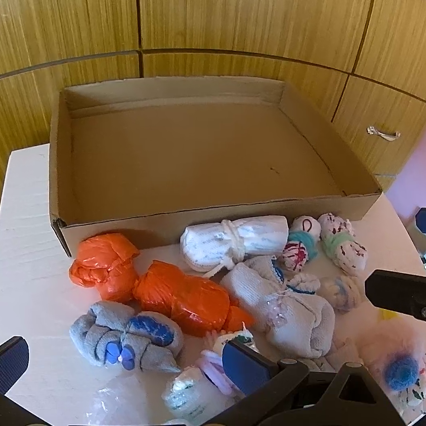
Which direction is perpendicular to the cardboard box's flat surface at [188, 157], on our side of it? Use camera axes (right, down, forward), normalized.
[0.17, -0.63, -0.76]

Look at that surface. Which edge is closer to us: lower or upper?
The lower edge

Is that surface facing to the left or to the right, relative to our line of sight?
Right

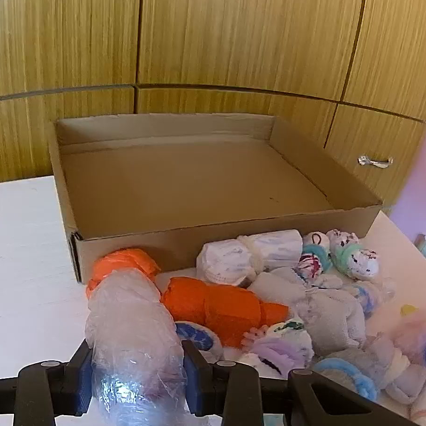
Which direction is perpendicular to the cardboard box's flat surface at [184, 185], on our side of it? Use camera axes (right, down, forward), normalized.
[0.18, -0.79, -0.58]

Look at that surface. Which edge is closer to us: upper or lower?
The lower edge

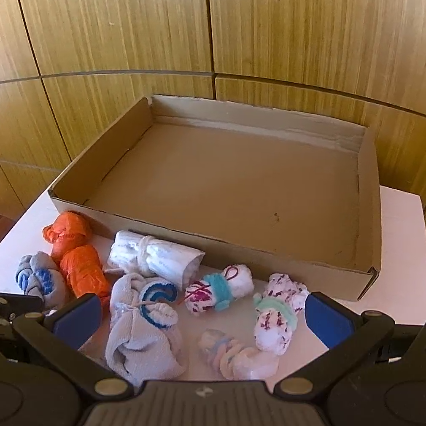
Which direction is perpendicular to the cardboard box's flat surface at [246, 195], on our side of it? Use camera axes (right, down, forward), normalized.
[-0.06, -0.67, -0.74]

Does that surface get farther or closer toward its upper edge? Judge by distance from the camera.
Farther

